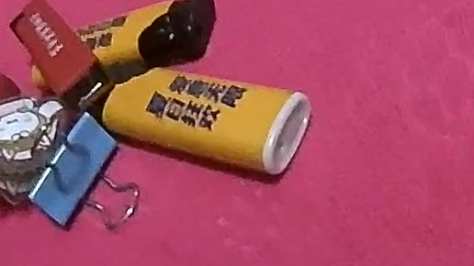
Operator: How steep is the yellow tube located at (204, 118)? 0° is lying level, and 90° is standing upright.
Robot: 1 deg
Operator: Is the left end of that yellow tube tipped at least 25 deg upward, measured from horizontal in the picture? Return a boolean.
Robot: false
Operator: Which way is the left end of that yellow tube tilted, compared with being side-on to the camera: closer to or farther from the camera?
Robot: farther
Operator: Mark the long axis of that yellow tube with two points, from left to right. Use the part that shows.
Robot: (105, 94) and (305, 141)
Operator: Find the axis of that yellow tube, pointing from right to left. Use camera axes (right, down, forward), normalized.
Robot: [-0.78, -0.17, 0.60]
